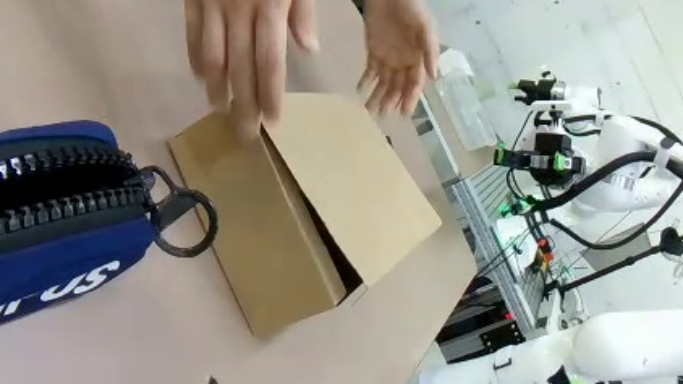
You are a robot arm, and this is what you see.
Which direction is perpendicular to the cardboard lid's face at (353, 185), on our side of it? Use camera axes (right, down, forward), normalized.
(0.74, -0.53, -0.41)
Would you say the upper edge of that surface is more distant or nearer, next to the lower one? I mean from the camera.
More distant.
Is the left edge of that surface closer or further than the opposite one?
Closer.
